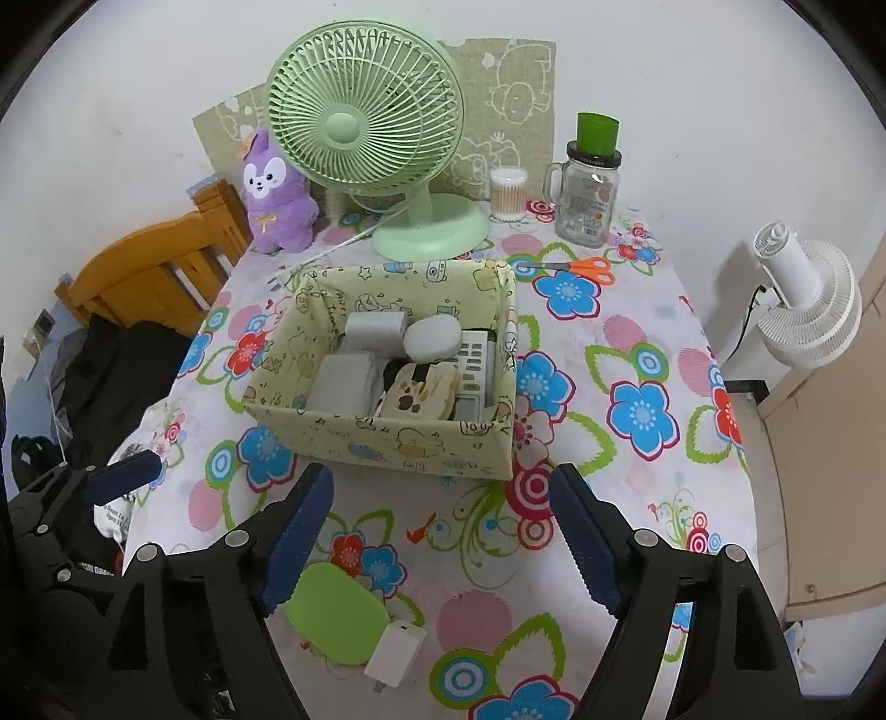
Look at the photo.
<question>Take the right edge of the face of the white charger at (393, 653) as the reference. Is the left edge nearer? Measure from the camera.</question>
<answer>no</answer>
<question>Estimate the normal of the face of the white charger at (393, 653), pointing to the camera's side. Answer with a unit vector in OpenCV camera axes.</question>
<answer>x=-0.14, y=-0.61, z=-0.78</answer>
